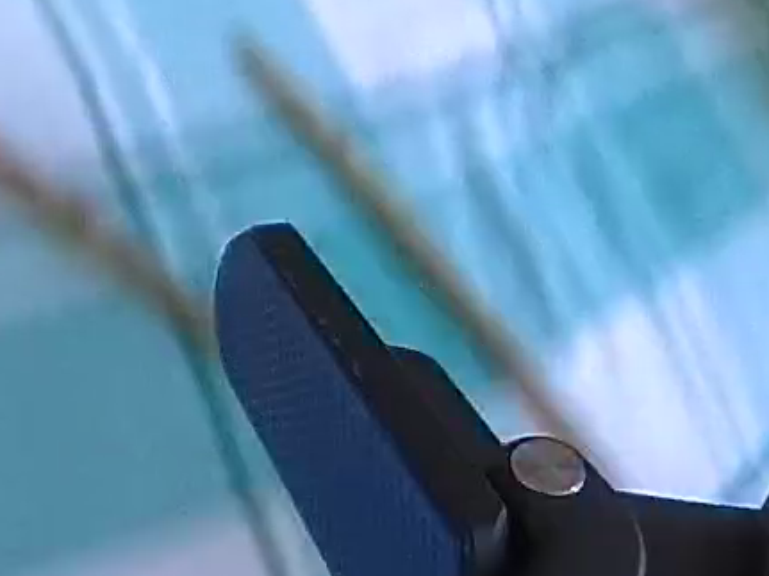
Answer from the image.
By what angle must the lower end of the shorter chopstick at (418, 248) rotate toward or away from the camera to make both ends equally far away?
turn it 3° toward the camera
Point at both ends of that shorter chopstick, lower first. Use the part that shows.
(587, 460) and (235, 41)
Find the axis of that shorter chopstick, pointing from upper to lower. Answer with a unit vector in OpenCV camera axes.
[0.66, 0.75, 0.05]
